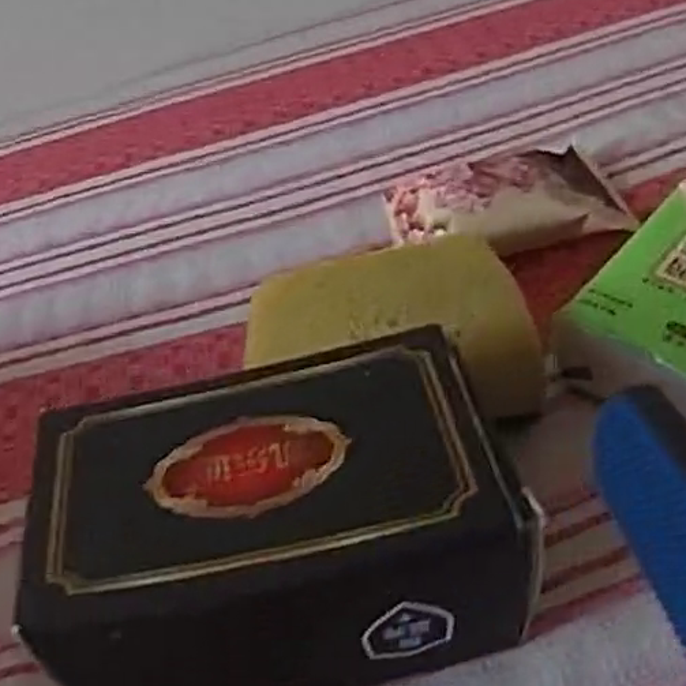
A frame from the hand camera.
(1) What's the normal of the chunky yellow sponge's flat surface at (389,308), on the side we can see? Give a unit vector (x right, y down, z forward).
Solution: (-0.18, -0.73, -0.66)
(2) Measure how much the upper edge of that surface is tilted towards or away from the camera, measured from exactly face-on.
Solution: 50 degrees away from the camera
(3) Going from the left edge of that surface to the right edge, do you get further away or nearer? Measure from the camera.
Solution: Nearer
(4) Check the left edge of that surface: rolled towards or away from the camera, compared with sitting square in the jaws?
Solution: Away from the camera
